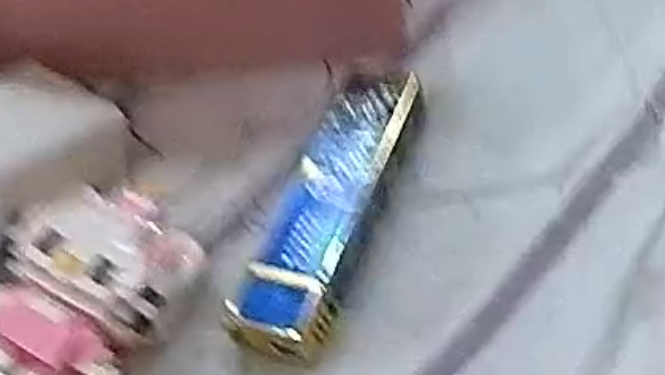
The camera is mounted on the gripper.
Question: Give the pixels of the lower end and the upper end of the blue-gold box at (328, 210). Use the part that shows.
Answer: (262, 355) and (392, 65)

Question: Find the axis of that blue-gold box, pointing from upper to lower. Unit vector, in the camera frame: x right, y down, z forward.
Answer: x=-0.36, y=0.80, z=-0.49

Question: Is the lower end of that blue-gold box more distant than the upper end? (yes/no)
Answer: No

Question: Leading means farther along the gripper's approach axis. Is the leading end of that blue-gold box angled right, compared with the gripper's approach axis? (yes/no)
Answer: Yes

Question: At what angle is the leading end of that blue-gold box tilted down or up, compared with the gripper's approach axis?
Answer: 26 degrees up

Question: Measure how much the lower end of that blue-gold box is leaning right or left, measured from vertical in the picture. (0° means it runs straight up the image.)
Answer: 24 degrees left

